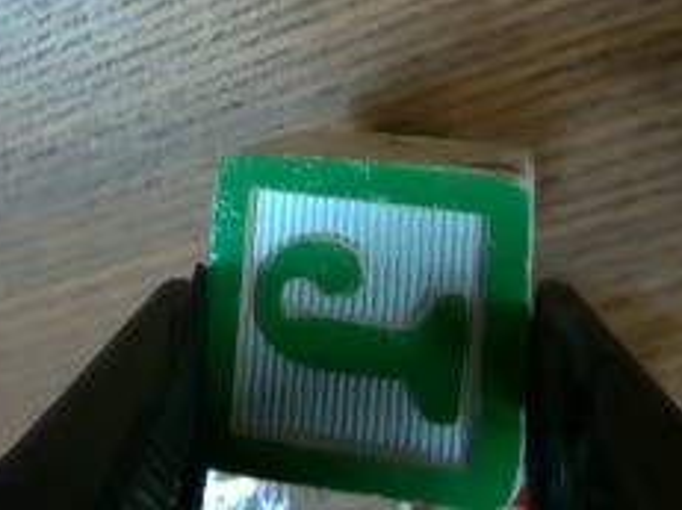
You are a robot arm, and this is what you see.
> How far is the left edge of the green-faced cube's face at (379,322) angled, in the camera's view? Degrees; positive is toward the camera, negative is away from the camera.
-7
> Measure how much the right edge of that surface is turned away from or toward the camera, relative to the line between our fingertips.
7° toward
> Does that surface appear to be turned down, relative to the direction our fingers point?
nope
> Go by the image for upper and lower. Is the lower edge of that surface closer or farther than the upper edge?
farther
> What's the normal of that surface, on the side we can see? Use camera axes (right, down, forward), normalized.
x=-0.15, y=0.26, z=-0.95
